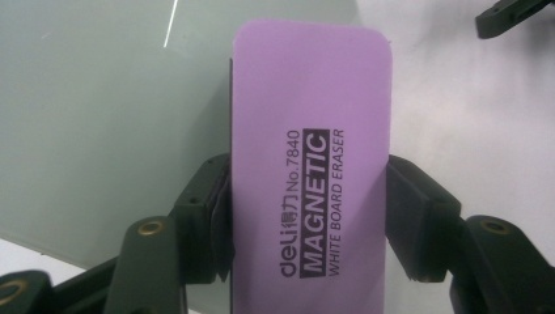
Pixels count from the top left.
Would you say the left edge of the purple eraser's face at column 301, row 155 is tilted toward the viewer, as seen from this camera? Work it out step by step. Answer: Normal (right, down, forward): [0.13, -0.01, -0.99]
Result: yep
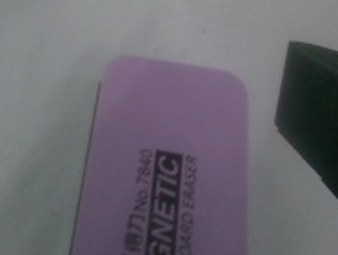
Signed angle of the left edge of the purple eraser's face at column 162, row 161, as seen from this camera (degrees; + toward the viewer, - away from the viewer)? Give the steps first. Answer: Normal (right, down, forward): [0.21, -0.22, -0.95]
Result: 11
